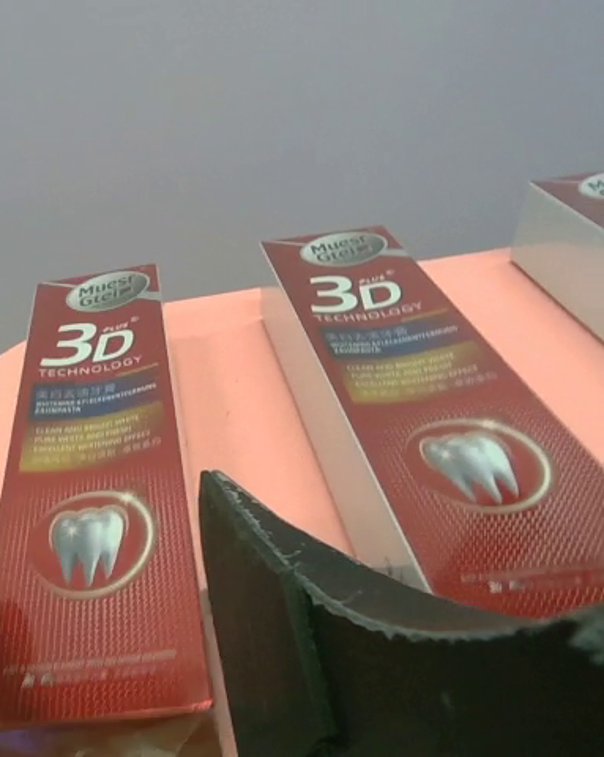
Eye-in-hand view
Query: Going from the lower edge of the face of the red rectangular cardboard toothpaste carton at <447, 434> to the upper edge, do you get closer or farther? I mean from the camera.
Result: farther
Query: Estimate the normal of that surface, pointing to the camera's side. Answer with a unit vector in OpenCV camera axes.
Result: (0.01, -0.81, -0.59)
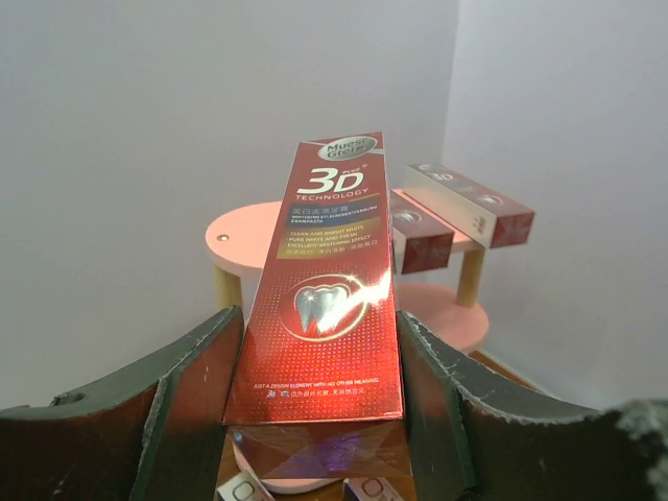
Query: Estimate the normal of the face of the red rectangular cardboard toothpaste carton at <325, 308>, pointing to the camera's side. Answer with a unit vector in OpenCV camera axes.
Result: (-0.17, -0.74, -0.65)
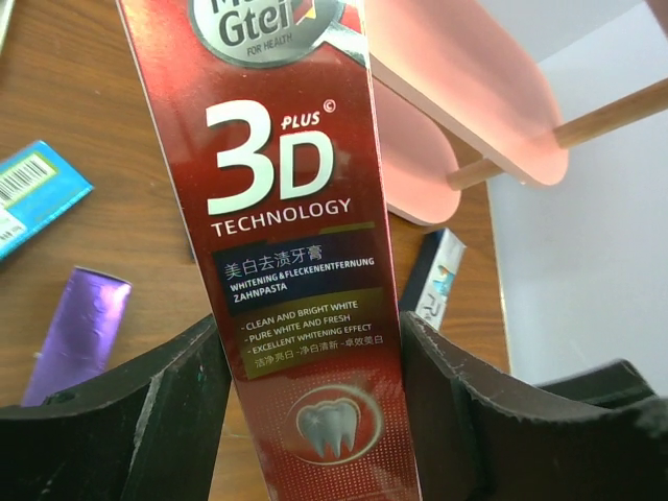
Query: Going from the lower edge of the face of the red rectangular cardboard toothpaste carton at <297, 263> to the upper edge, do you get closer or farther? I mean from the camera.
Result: closer
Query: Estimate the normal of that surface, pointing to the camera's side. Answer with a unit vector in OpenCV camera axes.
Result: (0.06, 0.31, -0.95)
